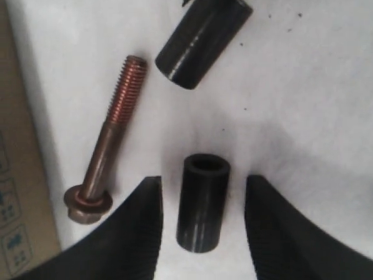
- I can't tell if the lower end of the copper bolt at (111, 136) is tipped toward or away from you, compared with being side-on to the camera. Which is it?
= away
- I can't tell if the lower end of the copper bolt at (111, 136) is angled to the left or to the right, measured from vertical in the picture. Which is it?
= left
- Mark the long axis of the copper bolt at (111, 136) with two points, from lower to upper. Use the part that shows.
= (80, 223) and (138, 56)
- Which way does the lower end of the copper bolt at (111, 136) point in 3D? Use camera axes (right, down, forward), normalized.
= (-0.37, 0.86, 0.35)
